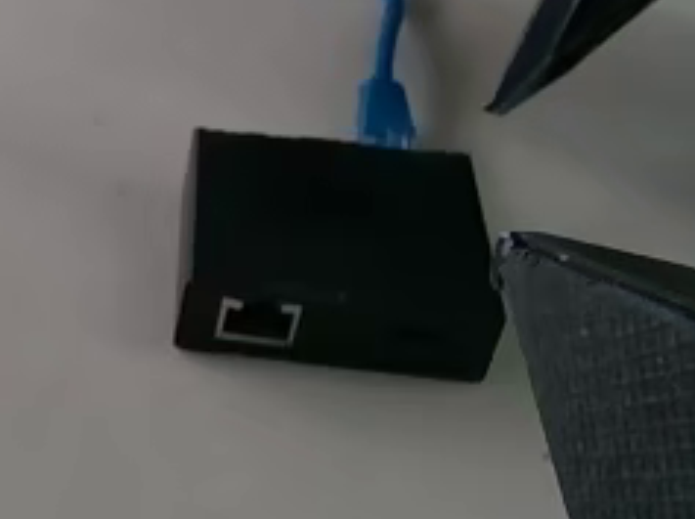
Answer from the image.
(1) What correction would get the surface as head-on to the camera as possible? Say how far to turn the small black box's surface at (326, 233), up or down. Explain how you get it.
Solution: Normal (right, down, forward): (0.21, -0.66, -0.72)
Result: Turn it down by 43°
